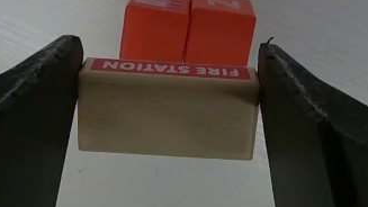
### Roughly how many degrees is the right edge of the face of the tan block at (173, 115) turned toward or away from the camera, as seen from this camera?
2° toward

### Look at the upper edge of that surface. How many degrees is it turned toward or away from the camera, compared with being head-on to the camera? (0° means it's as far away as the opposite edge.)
29° toward

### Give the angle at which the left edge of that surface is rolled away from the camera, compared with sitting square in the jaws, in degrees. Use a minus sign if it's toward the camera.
0

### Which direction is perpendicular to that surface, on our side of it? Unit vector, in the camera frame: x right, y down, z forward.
(-0.01, 0.46, -0.89)

